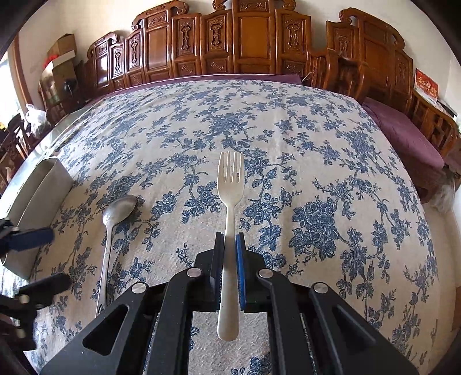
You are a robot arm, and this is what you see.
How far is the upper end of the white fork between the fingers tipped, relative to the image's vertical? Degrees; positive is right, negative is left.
0
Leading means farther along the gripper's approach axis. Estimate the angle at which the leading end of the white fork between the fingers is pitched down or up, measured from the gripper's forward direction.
Up by 35 degrees
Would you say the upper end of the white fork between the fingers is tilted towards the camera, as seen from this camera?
No
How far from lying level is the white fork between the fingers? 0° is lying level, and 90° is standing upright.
2 degrees
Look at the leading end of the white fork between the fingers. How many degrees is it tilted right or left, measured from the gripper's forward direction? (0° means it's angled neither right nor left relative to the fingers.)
0 degrees
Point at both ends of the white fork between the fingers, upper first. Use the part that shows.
(230, 151) and (229, 341)
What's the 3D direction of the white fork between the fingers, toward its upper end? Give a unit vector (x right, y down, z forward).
x=0.00, y=-0.73, z=0.68
